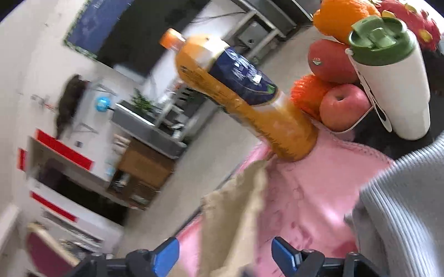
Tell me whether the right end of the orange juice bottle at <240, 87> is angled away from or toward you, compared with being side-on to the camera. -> Away from me.
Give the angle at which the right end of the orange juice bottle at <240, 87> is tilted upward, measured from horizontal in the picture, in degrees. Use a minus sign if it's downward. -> -38
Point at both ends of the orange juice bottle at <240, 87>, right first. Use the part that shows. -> <310, 151> and <163, 34>
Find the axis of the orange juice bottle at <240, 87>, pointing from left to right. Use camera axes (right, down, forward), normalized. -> [0.77, 0.53, 0.35]
